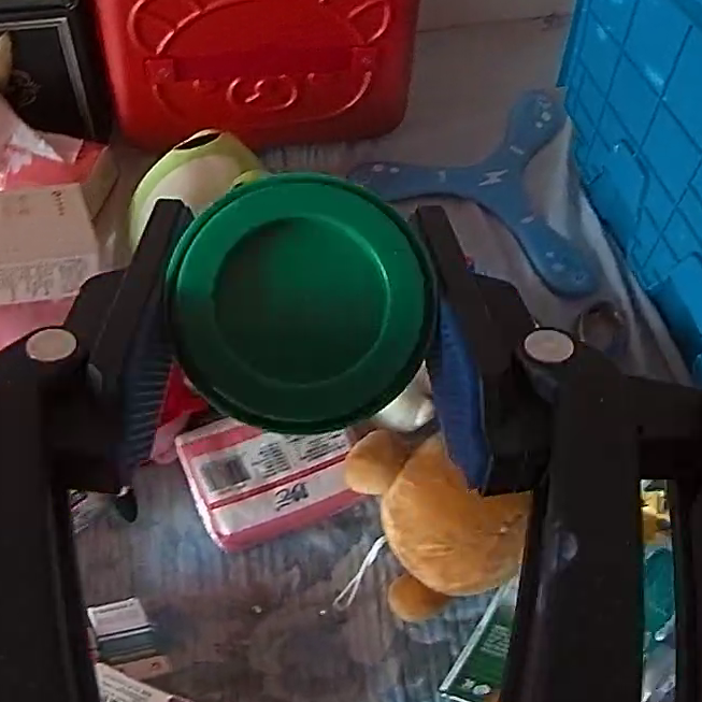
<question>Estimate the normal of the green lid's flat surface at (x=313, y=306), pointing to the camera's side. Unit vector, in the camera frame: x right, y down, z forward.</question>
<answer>x=0.02, y=0.19, z=-0.98</answer>
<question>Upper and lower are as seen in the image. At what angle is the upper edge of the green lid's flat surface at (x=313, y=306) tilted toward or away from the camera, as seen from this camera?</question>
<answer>7° toward</answer>
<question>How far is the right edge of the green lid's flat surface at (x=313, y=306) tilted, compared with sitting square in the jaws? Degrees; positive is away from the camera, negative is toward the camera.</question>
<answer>-5</answer>
